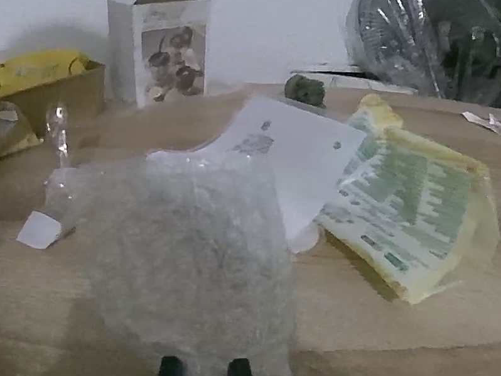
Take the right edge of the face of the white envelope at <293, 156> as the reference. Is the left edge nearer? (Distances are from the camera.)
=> no
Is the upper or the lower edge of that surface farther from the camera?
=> upper
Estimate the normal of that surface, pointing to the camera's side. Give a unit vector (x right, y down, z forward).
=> (-0.54, -0.46, -0.70)
